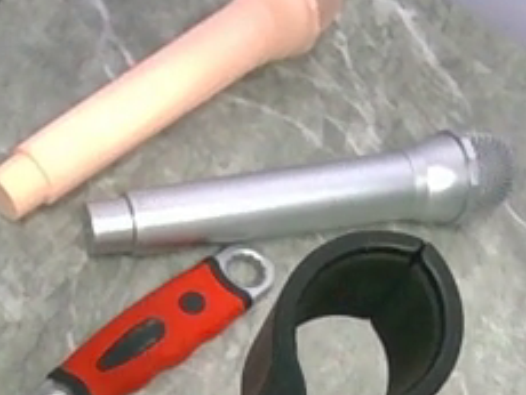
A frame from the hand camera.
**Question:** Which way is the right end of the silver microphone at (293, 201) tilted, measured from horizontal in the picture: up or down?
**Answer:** Up.

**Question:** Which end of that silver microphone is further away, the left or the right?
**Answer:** Right.

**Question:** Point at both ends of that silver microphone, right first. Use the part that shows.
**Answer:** (513, 168) and (85, 233)

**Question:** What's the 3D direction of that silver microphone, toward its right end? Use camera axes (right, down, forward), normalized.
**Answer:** (0.93, -0.12, 0.36)

